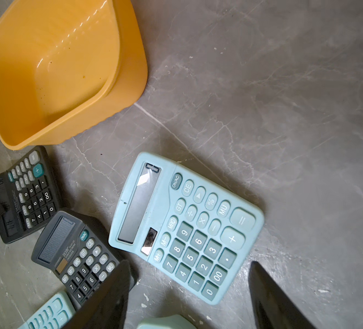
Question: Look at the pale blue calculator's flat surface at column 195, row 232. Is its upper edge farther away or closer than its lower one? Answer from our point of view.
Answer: closer

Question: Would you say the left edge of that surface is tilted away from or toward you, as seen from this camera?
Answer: away

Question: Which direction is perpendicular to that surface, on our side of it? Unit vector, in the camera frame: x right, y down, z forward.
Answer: [-0.31, 0.10, -0.95]

